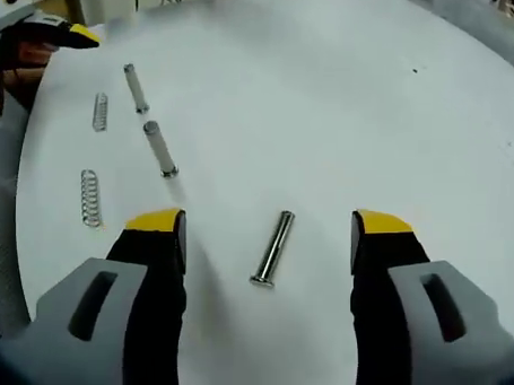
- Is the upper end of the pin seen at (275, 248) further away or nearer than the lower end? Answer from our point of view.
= Further away
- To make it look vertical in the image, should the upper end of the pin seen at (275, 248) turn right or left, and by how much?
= Turn it left by 22°
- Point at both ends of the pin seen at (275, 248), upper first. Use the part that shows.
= (289, 211) and (260, 284)
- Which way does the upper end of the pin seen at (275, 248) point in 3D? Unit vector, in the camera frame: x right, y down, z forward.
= x=0.37, y=-0.81, z=0.45
